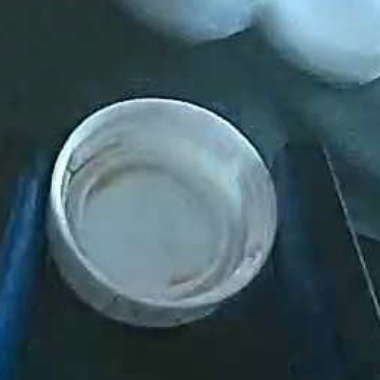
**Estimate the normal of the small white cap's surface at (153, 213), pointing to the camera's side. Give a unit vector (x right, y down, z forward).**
x=0.11, y=-0.17, z=-0.98

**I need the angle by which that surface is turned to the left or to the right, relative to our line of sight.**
4 degrees to the right

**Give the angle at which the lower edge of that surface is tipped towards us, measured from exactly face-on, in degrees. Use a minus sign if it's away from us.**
8

